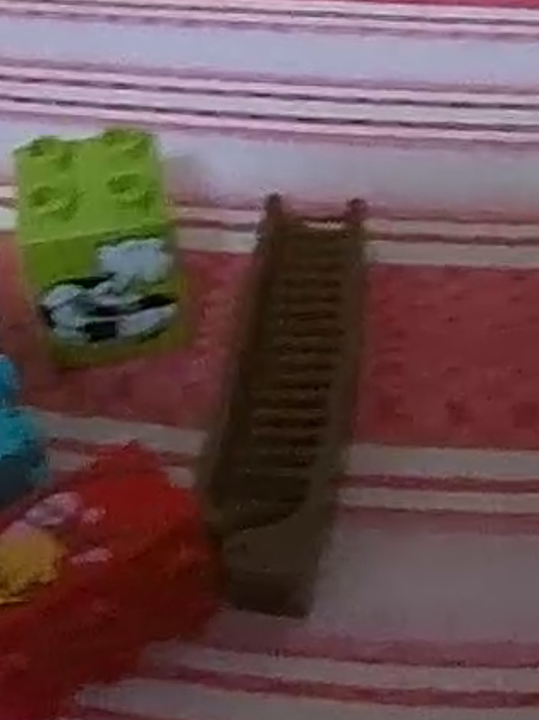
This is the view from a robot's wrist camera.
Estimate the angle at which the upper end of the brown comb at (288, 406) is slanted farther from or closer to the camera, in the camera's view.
farther from the camera by 41°
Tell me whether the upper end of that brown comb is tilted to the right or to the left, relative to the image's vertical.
to the right
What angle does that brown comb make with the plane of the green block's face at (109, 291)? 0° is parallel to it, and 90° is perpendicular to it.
71°
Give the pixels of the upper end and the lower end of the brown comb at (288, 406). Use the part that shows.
(317, 196) and (257, 614)
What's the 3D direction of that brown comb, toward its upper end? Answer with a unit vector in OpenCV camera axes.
[0.12, -0.74, 0.66]
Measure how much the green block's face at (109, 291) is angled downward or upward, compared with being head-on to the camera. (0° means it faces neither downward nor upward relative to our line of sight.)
downward by 43°
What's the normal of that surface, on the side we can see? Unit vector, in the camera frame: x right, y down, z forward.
[0.21, 0.72, -0.66]
